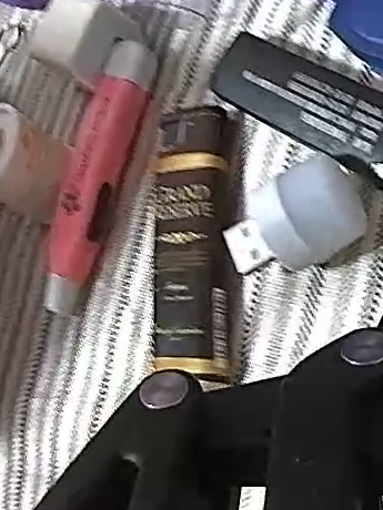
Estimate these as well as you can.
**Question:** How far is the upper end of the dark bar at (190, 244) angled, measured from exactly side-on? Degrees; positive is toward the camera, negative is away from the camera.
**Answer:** -18

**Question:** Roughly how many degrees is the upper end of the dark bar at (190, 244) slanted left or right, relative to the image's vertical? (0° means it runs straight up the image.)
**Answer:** 1° left

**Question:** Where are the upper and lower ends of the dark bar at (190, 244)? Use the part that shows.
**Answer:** (194, 103) and (197, 384)

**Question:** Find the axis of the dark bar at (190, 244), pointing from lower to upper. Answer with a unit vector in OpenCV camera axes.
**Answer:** (0.02, -0.96, 0.28)

